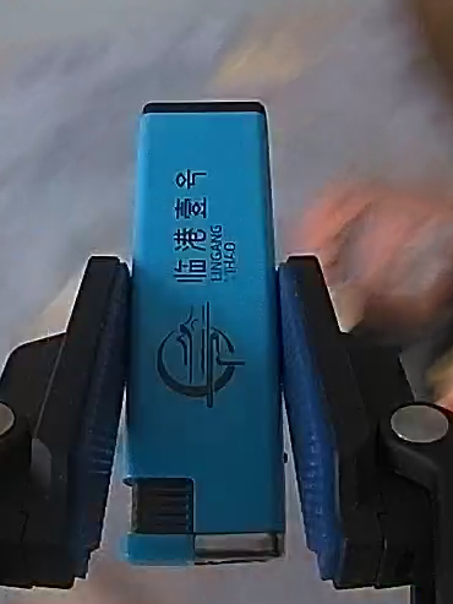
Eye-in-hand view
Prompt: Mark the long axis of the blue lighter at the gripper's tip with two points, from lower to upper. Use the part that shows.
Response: (204, 566) and (198, 102)

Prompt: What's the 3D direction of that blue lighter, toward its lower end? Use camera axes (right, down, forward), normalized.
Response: (0.03, 0.92, -0.39)

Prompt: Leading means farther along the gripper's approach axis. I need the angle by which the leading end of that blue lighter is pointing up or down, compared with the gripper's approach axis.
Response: up by 35 degrees

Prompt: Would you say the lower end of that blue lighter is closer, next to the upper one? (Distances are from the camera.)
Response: yes

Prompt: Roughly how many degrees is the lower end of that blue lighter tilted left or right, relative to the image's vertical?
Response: right by 1 degree

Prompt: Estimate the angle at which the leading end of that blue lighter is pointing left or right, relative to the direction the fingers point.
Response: 0 degrees

